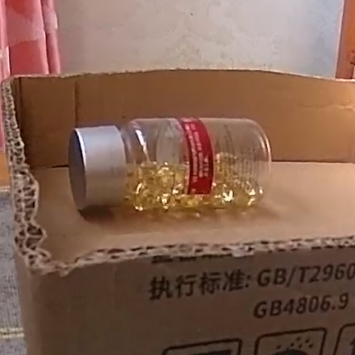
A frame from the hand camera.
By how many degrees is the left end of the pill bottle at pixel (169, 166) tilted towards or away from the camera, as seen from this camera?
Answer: Towards by 17°.
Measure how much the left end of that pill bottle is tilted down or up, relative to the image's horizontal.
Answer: Down by 3°.
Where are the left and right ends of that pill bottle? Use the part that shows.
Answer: (68, 174) and (271, 162)
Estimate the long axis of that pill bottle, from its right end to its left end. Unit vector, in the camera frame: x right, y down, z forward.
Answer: (-0.96, 0.07, -0.29)
